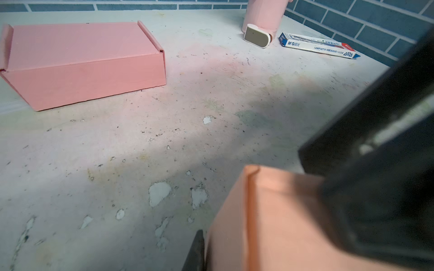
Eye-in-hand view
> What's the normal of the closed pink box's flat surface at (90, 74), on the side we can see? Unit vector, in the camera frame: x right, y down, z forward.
x=0.55, y=0.64, z=-0.54
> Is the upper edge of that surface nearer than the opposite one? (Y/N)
Y
